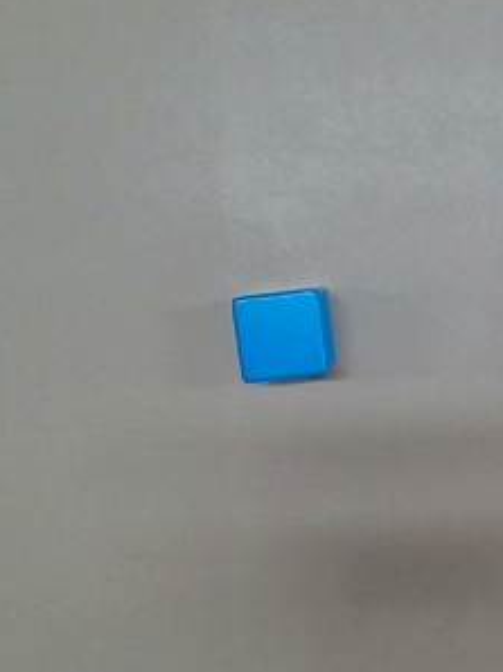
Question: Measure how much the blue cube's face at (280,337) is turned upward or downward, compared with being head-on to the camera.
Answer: 9° downward.

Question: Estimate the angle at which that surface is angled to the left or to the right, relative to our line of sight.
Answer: 11° to the left.

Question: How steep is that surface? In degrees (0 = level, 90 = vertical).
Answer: 4°.

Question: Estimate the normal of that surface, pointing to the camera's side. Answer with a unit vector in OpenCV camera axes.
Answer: (-0.21, 0.16, -0.96)

